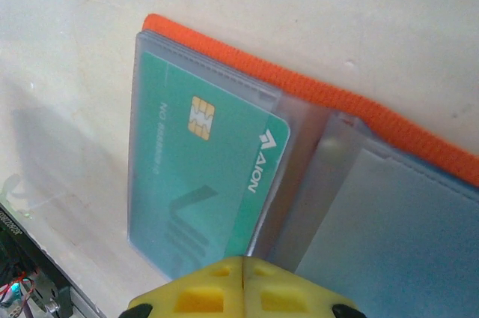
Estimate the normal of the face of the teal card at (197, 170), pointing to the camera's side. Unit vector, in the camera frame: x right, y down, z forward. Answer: [-0.58, 0.30, -0.76]
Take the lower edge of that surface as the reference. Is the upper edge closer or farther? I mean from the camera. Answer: Closer
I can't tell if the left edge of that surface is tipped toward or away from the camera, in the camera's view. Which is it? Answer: Away
